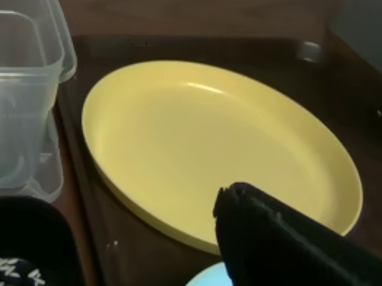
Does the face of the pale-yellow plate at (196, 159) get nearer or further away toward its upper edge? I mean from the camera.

Further away.

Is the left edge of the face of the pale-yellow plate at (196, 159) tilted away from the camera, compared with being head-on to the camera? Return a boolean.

False

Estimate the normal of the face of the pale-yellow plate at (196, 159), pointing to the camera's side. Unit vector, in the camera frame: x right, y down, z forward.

(0.29, -0.71, -0.64)

